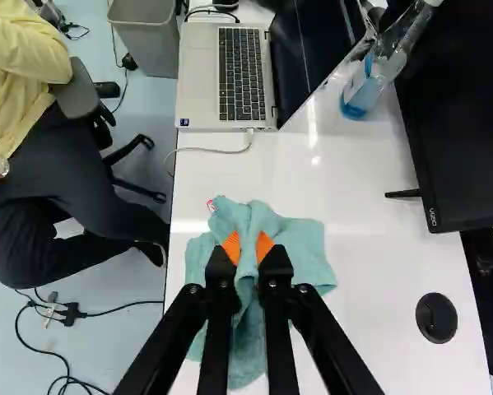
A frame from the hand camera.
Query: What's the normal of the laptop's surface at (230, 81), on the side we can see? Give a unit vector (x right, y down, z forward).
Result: x=0.06, y=-0.28, z=-0.96
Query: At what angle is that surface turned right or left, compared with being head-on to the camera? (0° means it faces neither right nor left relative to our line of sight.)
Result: 0 degrees.
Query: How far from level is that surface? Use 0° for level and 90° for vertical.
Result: 1 degree.
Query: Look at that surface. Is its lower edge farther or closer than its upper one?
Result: Closer.
